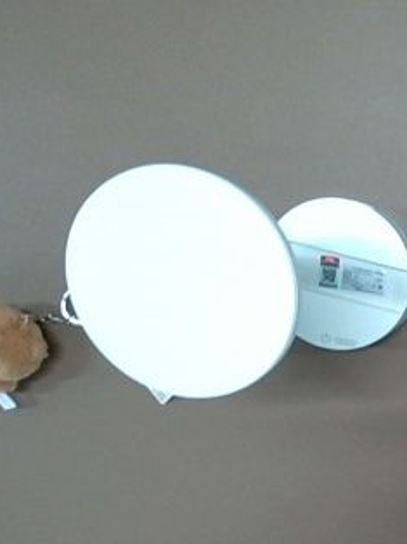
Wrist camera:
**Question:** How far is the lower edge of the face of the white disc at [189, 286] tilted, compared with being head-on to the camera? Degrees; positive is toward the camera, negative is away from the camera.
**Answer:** -5

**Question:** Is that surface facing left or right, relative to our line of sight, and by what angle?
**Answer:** 26° left

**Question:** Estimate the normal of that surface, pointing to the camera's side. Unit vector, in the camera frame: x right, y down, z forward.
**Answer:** (-0.43, 0.06, -0.90)

